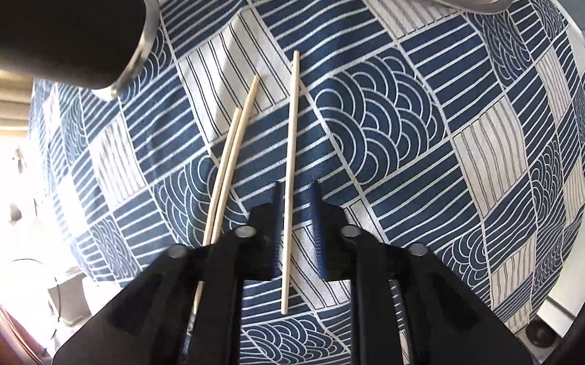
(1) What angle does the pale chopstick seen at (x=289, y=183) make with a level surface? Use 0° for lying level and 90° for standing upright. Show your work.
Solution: Ends: upper (x=295, y=50); lower (x=283, y=314)
Axis, lower to upper (right, down, forward): [0.05, -0.98, -0.19]
Up: [-0.13, 0.19, -0.97]
Result: 0 degrees.
